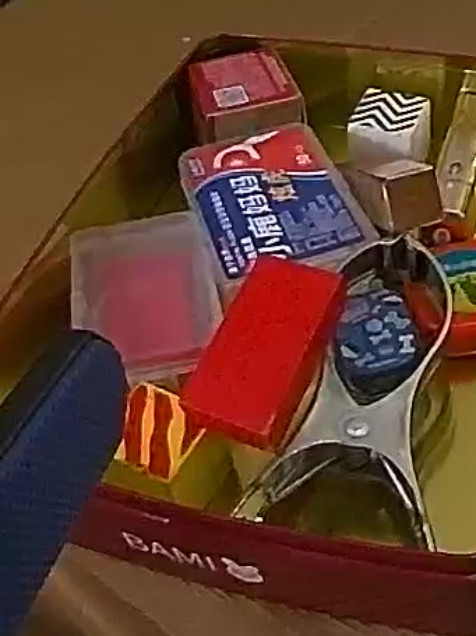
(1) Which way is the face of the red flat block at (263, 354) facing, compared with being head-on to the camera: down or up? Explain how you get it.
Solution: Normal (right, down, forward): x=-0.25, y=-0.54, z=-0.80
Result: up
